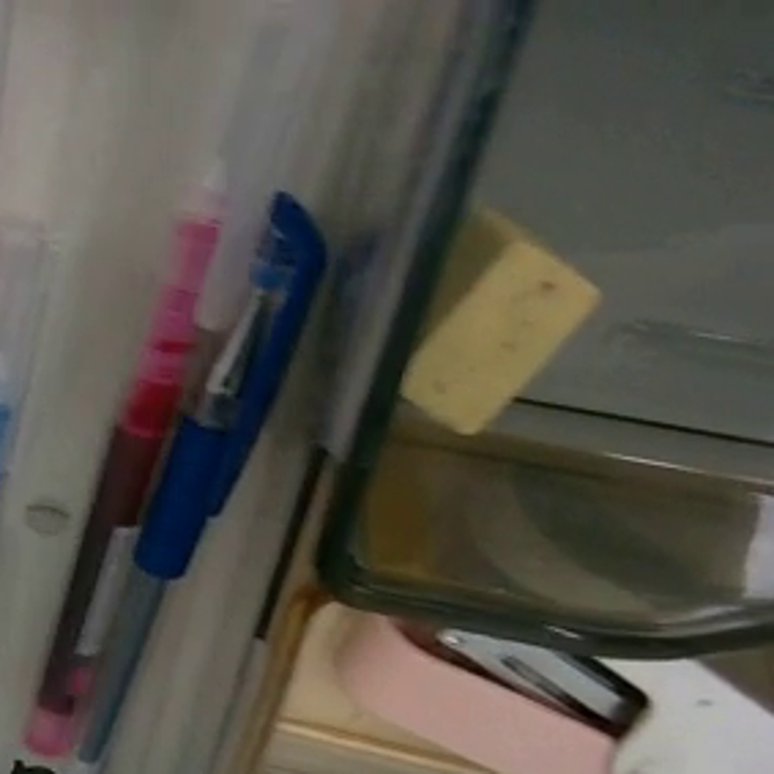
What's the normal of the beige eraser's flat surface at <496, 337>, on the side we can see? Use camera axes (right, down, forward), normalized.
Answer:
x=0.12, y=0.27, z=-0.96
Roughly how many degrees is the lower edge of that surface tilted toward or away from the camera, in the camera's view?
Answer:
14° away from the camera
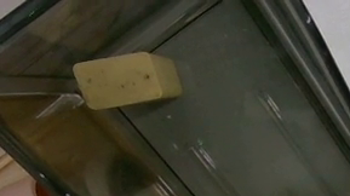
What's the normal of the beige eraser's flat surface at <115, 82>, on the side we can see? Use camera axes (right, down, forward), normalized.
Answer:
x=-0.09, y=0.05, z=-0.99
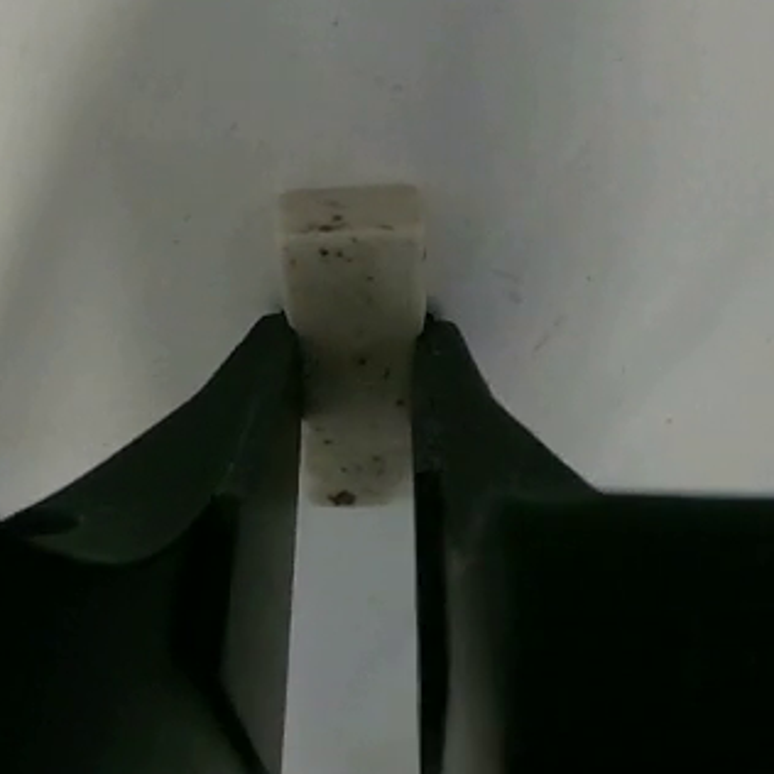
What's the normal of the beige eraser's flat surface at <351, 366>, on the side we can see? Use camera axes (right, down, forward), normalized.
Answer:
x=0.03, y=0.66, z=-0.75
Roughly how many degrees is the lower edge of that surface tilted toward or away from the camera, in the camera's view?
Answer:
40° away from the camera
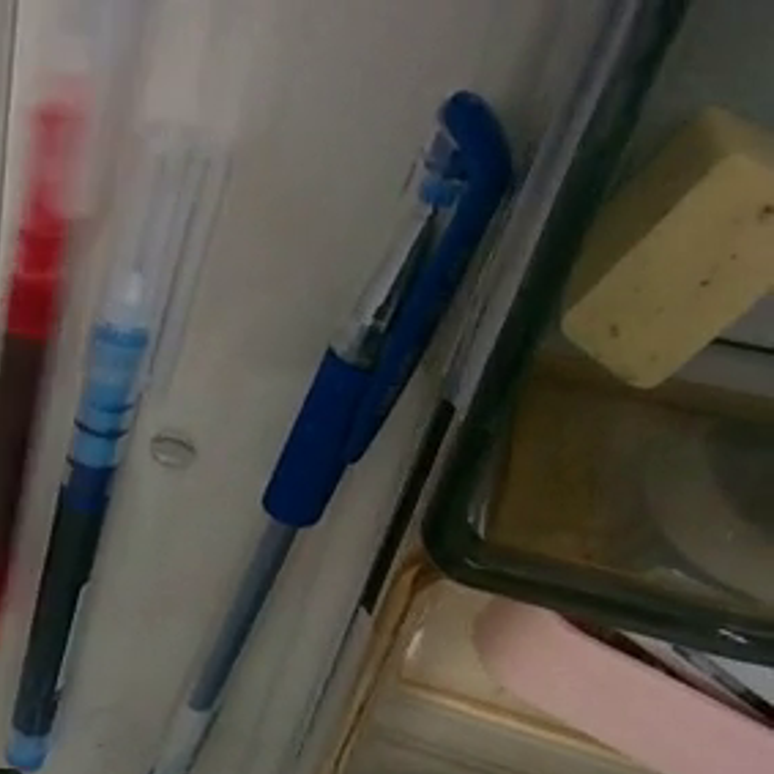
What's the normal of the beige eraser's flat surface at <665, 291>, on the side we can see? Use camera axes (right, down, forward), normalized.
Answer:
x=-0.07, y=0.33, z=-0.94
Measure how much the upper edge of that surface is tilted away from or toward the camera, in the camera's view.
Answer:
16° toward the camera
